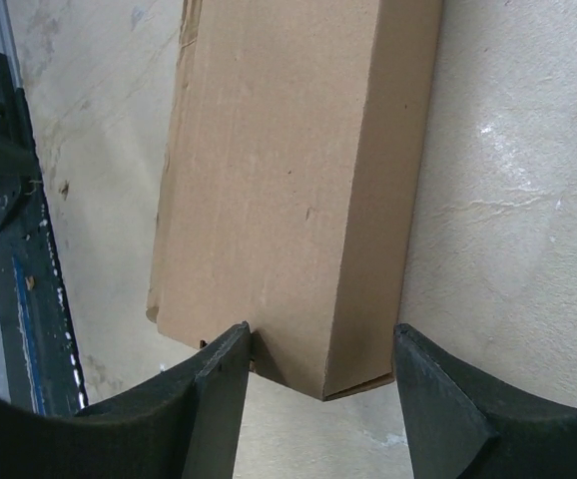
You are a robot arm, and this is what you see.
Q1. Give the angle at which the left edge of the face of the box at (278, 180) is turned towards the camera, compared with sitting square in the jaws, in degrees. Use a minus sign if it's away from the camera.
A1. -35

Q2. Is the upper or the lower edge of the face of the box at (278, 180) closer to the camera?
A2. the lower edge

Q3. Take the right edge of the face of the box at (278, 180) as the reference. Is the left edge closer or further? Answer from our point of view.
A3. further

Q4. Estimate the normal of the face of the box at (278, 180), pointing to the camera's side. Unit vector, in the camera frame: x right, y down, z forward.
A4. x=-0.64, y=-0.08, z=-0.77

